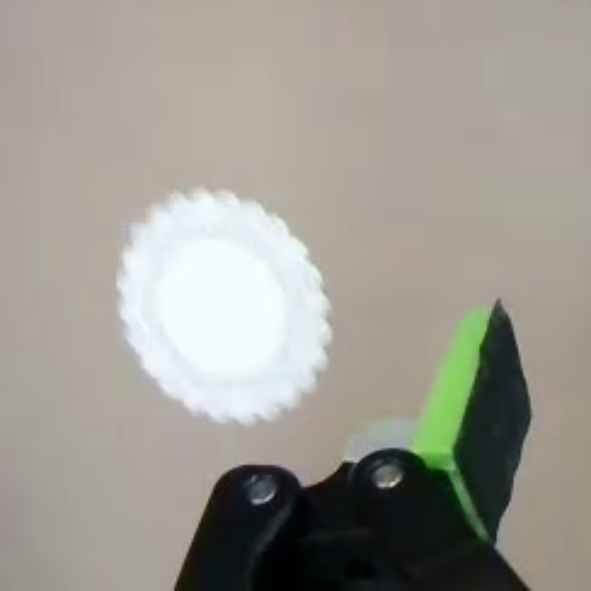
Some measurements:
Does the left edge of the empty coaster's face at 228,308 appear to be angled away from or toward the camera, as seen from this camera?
away
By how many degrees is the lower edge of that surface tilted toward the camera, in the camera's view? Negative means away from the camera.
-7
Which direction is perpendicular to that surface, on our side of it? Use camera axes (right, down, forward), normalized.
(-0.11, 0.10, -0.99)
